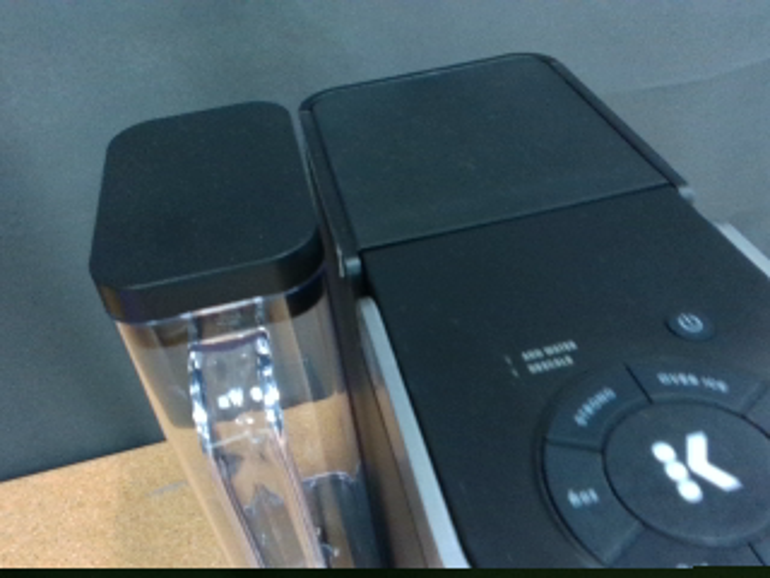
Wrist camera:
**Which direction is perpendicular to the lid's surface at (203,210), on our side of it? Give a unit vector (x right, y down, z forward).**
(-0.10, -0.75, -0.65)

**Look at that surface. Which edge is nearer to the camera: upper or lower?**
Lower

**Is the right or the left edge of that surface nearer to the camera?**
Right

